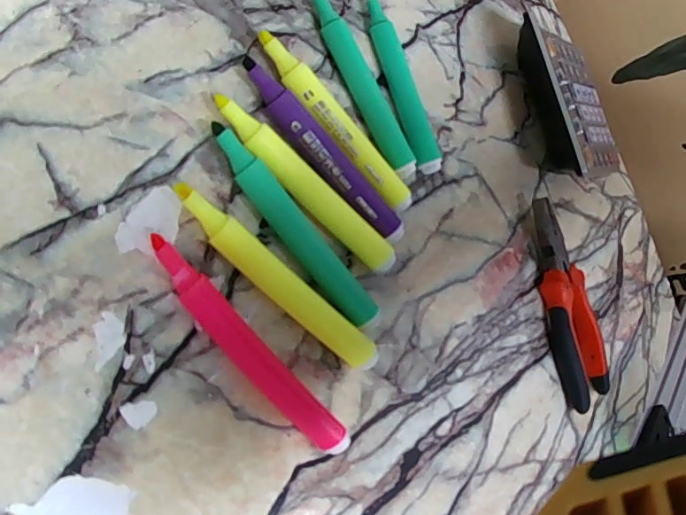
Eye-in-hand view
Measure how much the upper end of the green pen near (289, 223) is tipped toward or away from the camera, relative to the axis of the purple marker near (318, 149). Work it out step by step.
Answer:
Ends: upper (213, 122); lower (370, 322)
Axis, lower to upper (right, down, forward): (-0.61, -0.75, -0.25)
Other ends: upper (241, 60); lower (399, 238)
Other axis, lower to upper: (-0.67, -0.67, -0.31)
Result: Away by 3°
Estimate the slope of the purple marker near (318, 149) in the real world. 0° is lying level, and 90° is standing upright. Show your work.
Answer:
Ends: lower (399, 238); upper (241, 60)
Axis, upper to lower (right, down, forward): (0.67, 0.67, 0.31)
Up: (0.63, -0.23, -0.74)
Result: 2°
